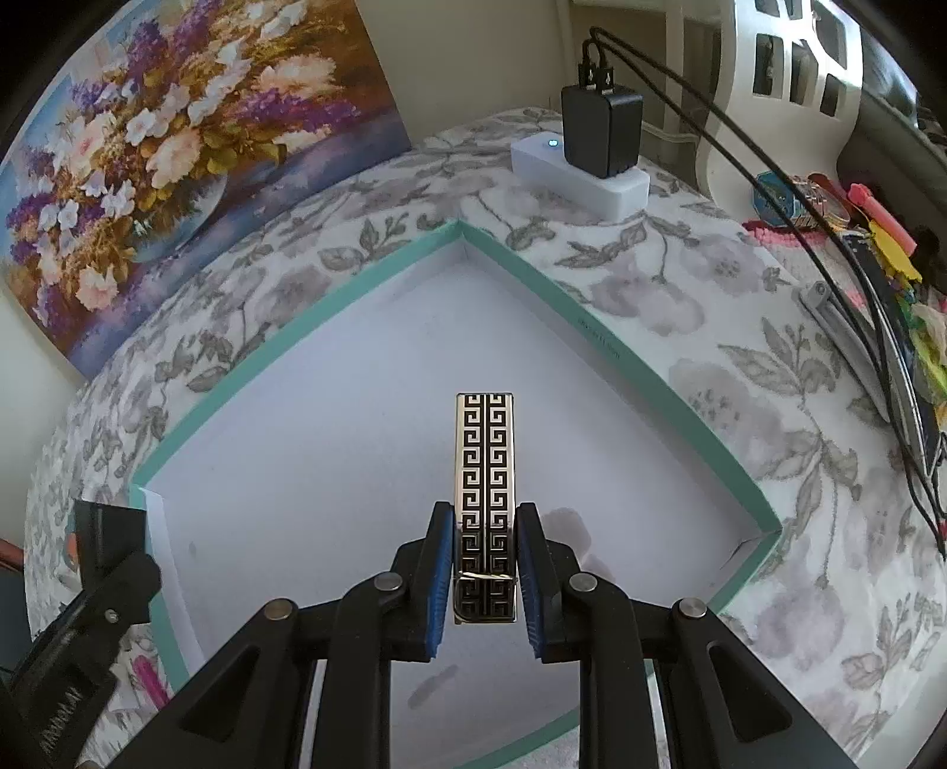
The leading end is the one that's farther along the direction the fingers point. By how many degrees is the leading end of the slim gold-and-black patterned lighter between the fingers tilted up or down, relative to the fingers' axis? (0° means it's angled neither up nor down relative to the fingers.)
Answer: up by 54°
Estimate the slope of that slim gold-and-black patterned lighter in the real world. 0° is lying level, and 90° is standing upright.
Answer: 4°
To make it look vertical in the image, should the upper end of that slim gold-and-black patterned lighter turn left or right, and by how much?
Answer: 0°
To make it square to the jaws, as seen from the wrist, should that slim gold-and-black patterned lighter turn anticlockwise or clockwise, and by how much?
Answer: 0°
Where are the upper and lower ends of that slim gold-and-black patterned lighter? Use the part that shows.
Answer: column 485, row 391 and column 485, row 625
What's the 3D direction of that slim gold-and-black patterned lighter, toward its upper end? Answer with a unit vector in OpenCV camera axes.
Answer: (0.01, -0.90, 0.45)
